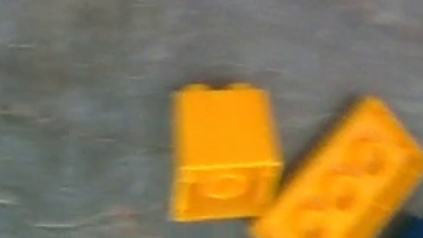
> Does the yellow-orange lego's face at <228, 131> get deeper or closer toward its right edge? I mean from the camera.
deeper
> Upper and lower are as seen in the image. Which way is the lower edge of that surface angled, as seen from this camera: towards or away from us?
towards us
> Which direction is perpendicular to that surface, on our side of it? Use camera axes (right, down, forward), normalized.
(0.13, -0.59, -0.80)
